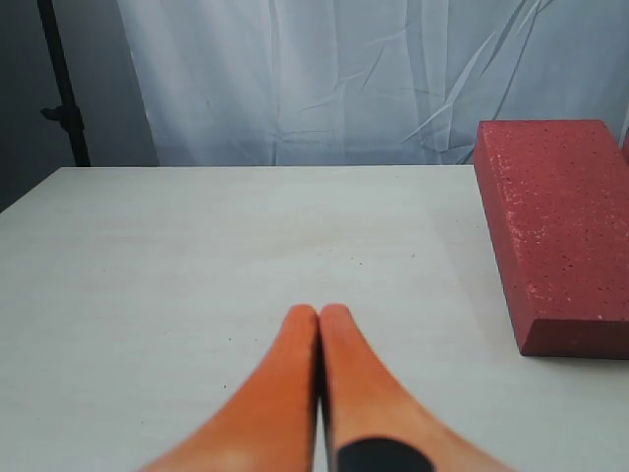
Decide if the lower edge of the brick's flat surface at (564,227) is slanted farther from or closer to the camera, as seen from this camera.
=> closer to the camera
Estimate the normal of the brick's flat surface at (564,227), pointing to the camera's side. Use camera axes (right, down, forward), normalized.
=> x=-0.07, y=-0.69, z=-0.72
